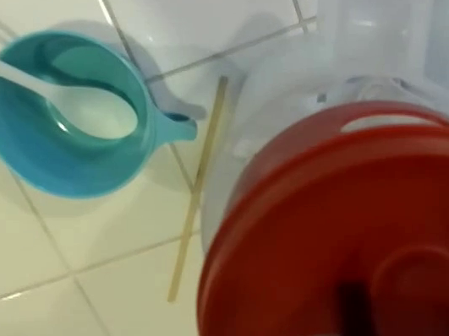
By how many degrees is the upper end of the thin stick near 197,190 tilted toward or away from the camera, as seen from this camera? 23° toward the camera
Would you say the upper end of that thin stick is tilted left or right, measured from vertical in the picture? right
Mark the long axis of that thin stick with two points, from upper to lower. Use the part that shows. 224,76 and 170,302
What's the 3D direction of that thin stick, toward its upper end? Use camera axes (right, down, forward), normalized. (0.24, -0.91, -0.34)
